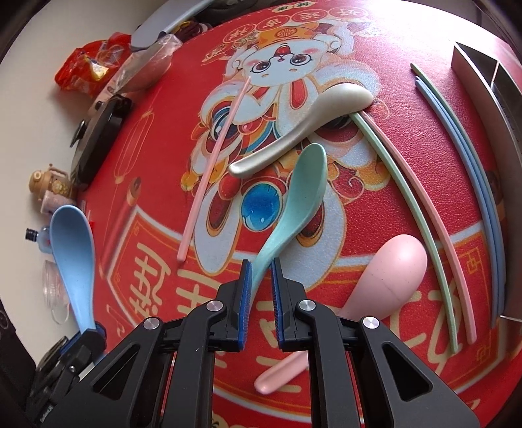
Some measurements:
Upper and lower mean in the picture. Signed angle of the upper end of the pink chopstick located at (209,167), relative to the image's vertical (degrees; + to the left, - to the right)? -21
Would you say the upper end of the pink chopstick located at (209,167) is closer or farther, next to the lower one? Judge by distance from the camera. Farther
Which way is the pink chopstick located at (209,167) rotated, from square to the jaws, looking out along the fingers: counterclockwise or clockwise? Clockwise
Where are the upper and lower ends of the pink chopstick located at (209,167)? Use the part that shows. (249,77) and (180,261)
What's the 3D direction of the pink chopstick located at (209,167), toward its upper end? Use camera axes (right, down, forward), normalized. x=0.26, y=-0.95, z=0.18
